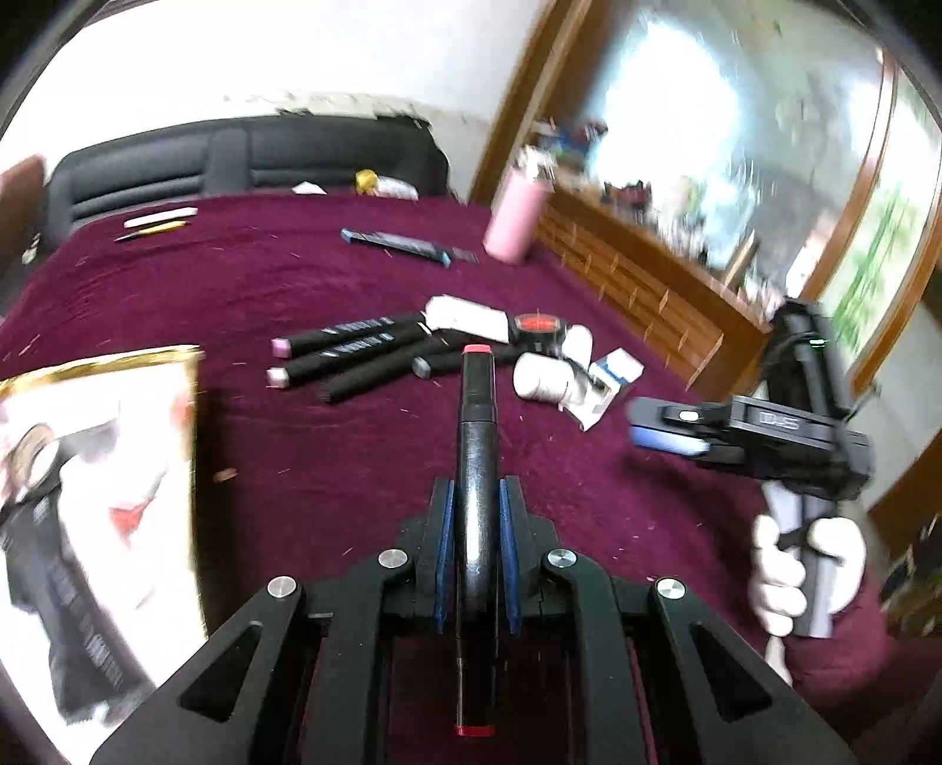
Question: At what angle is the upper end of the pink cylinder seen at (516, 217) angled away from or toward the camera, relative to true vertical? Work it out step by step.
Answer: Ends: upper (531, 174); lower (501, 260)
Axis, lower to upper (right, down, forward): [0.26, -0.74, -0.62]
Up: [0.30, -0.71, -0.64]
Result: 1° away

